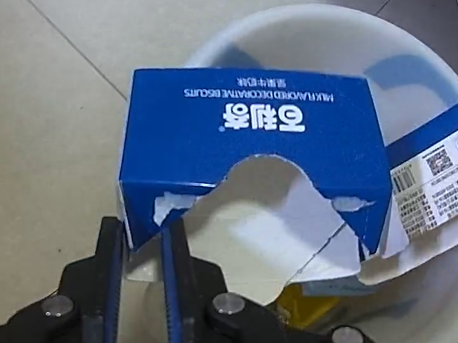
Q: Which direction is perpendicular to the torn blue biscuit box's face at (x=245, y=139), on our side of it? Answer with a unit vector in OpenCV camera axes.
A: (0.12, -0.44, -0.89)
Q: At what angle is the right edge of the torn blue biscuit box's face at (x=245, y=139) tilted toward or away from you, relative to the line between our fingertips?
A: 5 deg toward me
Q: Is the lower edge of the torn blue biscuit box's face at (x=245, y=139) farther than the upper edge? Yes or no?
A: no
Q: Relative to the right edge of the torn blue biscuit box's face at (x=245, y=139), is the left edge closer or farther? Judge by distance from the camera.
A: closer
